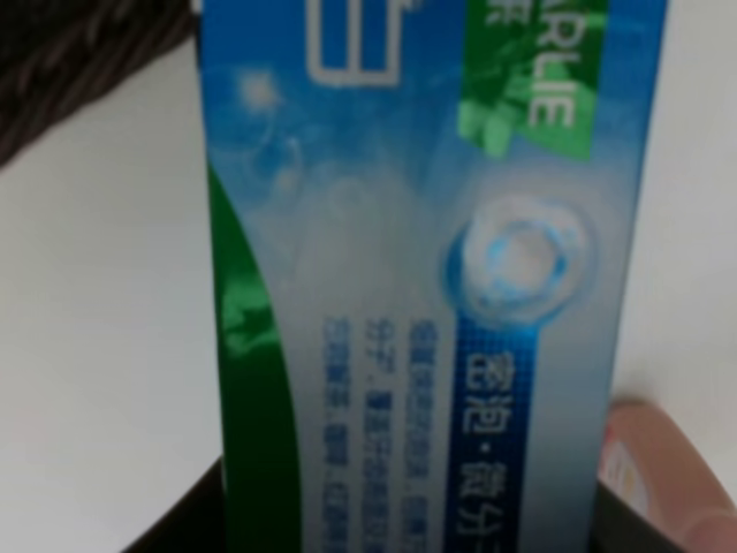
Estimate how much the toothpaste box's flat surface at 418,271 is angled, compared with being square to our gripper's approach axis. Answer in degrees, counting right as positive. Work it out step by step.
Normal (right, down, forward): (-0.02, 0.27, -0.96)
Fingers: (0.01, -0.39, 0.92)
Result: -1
